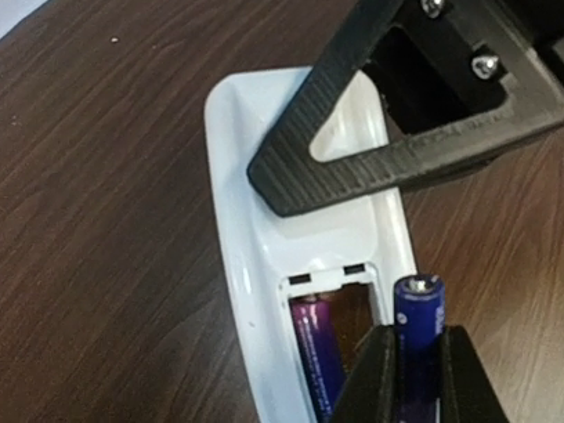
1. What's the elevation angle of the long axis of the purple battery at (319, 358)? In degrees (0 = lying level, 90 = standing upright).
20 deg
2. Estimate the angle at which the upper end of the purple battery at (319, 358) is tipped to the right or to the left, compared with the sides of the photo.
to the left by 9 deg
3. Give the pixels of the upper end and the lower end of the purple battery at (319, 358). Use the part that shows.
(310, 296) and (330, 421)
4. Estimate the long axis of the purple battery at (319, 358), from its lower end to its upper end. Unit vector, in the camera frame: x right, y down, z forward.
x=-0.08, y=-0.99, z=0.13
